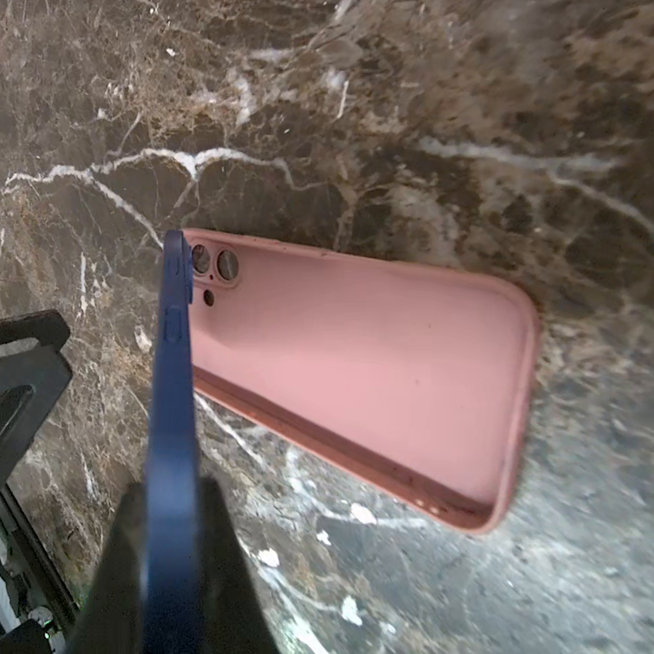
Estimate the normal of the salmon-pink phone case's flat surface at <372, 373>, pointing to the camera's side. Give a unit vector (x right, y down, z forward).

[-0.50, 0.18, -0.85]

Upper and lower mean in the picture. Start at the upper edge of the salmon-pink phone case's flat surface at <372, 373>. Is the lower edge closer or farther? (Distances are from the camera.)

Farther

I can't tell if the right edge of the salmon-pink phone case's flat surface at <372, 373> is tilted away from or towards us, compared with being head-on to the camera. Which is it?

Towards

